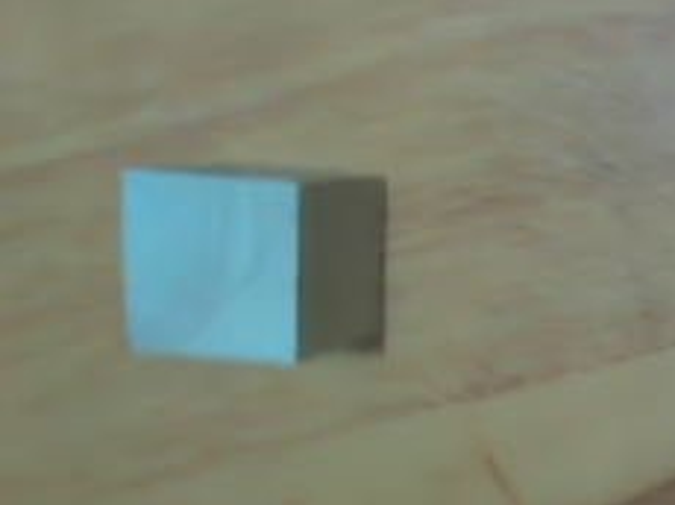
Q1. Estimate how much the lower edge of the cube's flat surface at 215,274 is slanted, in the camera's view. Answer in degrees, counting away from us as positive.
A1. 7

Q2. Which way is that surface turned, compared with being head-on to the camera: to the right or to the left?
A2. left

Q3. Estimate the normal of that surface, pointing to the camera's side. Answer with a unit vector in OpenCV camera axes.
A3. x=-0.42, y=0.10, z=-0.90

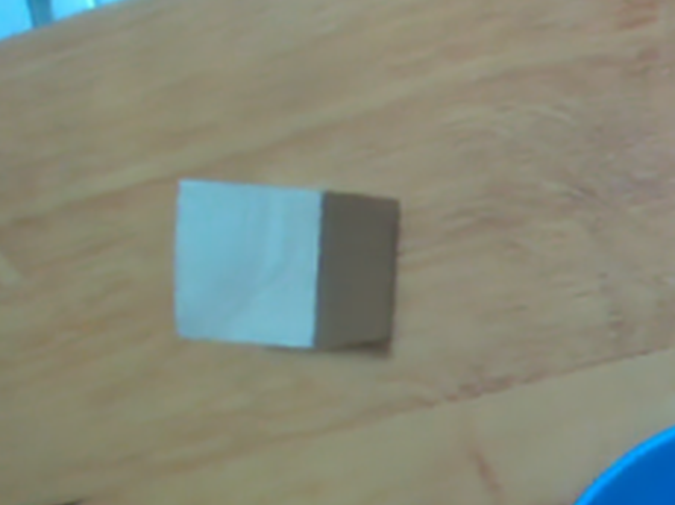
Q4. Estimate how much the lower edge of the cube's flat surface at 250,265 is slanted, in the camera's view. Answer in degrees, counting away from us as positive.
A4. 1

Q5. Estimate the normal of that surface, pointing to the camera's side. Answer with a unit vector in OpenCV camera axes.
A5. x=-0.45, y=0.00, z=-0.89

